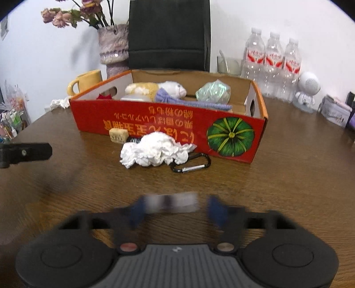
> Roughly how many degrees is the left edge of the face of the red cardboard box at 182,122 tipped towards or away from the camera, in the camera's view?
away by 20 degrees
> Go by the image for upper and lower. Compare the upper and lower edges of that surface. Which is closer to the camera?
upper
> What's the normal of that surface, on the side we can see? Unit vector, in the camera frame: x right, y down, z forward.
[-0.32, 0.58, -0.75]
